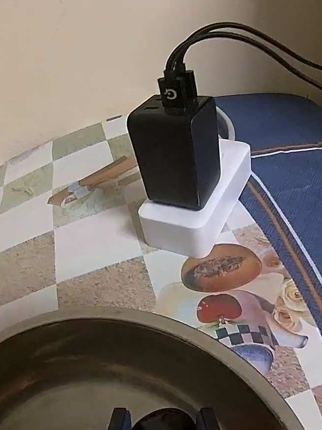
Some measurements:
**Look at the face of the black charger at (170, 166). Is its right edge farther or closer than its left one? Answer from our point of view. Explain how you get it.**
Normal (right, down, forward): (-0.38, 0.67, -0.64)
Result: closer

